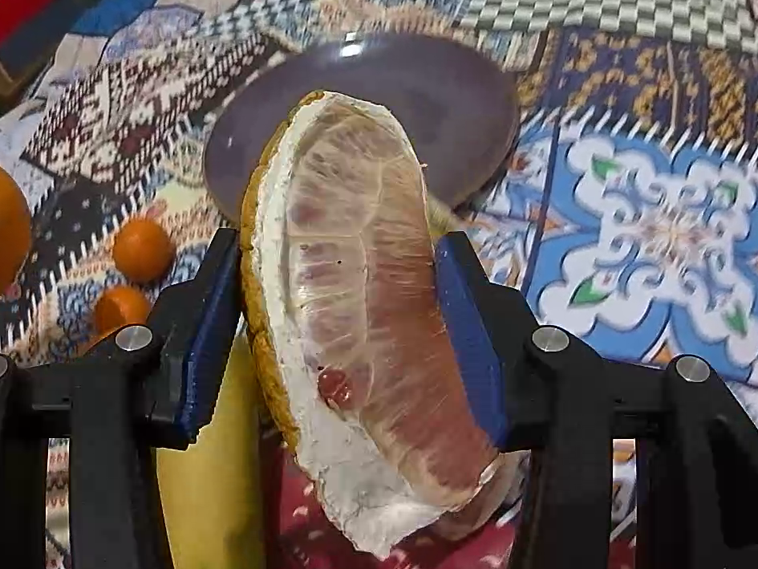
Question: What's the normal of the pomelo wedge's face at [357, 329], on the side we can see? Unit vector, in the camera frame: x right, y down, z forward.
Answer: [0.58, -0.26, -0.77]

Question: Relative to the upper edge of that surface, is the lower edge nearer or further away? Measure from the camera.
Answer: nearer

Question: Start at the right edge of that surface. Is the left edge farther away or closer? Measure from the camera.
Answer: closer

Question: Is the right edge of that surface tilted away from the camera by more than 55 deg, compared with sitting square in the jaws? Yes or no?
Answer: no

